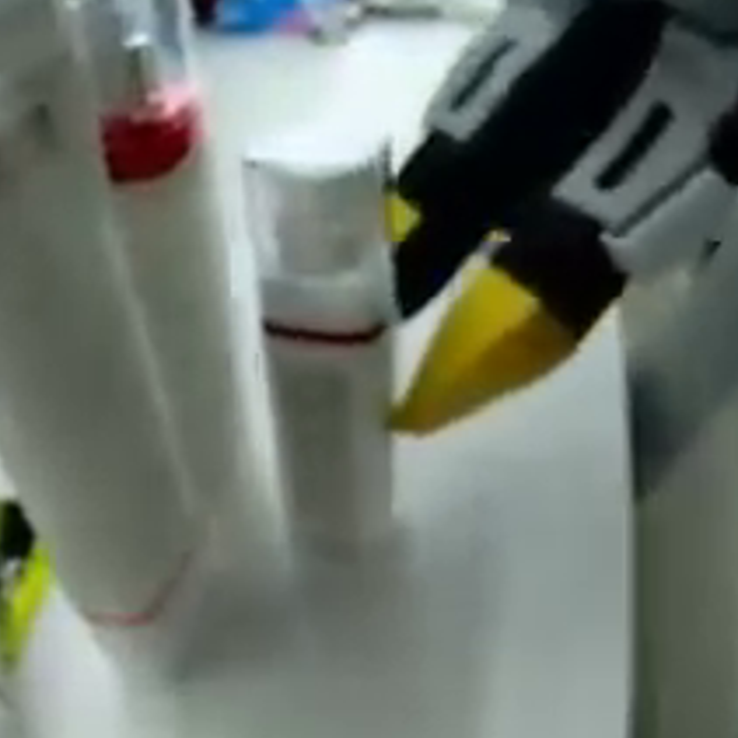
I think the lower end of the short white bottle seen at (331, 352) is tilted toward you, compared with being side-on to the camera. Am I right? no
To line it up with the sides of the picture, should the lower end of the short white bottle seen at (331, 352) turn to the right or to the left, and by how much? turn it 4 degrees left
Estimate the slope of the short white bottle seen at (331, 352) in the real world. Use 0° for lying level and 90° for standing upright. 89 degrees
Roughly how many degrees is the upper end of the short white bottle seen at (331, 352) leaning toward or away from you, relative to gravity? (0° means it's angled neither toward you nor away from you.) 0 degrees
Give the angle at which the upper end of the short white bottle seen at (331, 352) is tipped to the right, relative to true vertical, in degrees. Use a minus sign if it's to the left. -1
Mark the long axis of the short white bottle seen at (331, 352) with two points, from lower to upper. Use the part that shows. (345, 561) and (315, 145)
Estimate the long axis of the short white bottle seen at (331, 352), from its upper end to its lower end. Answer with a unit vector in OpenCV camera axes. [0.02, 0.80, 0.61]
